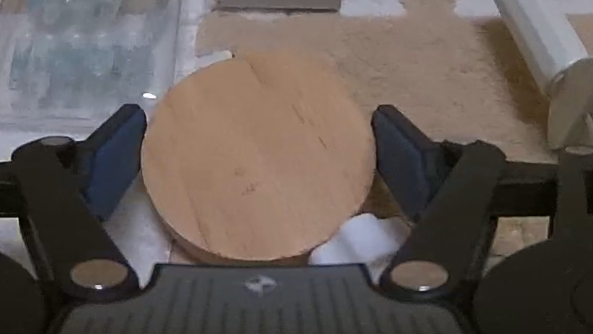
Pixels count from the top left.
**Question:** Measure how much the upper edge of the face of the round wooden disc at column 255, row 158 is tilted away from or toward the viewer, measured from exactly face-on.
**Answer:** Away from the viewer by 26 degrees.

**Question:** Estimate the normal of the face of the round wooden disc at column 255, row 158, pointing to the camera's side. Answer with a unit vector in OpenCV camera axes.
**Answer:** (0.03, -0.42, -0.91)

